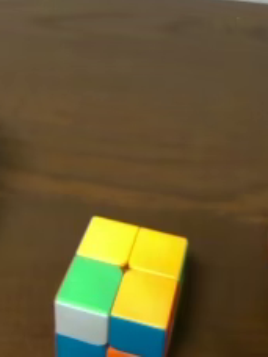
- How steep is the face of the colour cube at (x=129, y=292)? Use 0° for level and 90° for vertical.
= 2°
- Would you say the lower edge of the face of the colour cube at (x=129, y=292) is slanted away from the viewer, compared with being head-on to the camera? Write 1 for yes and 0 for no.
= 0
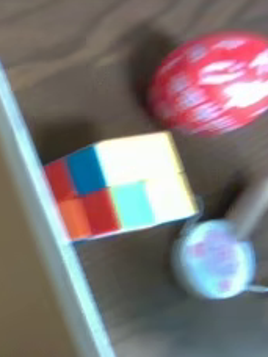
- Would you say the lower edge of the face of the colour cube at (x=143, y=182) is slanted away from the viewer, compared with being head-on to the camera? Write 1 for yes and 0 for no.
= 0
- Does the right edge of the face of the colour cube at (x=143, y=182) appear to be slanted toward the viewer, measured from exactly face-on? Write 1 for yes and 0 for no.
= 0
